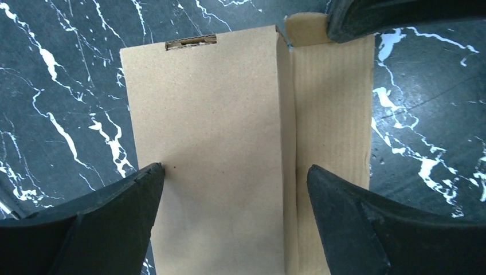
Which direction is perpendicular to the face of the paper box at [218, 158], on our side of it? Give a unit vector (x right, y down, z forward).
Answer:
[-0.23, 0.19, -0.95]
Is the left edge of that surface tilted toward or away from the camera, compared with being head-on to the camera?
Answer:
Away.
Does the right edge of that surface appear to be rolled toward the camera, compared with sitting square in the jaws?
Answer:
Yes.
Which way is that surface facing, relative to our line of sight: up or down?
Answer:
Down.
